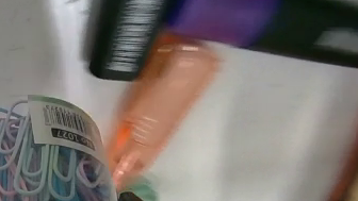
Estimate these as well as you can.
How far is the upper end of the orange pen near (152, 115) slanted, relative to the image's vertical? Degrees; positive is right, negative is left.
31

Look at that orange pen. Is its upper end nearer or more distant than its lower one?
Nearer

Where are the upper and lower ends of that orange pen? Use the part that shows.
(196, 41) and (110, 184)

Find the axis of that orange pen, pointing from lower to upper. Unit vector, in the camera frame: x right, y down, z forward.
[0.47, -0.78, -0.42]

